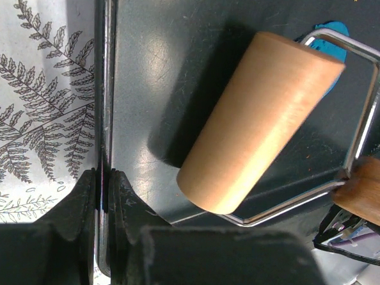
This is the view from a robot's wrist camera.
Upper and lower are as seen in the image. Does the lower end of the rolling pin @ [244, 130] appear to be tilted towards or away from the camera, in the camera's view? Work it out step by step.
Ends: lower [195, 204]; upper [301, 43]
Axis, upper to lower (right, down, forward): x=-0.43, y=0.80, z=0.41
Result: away

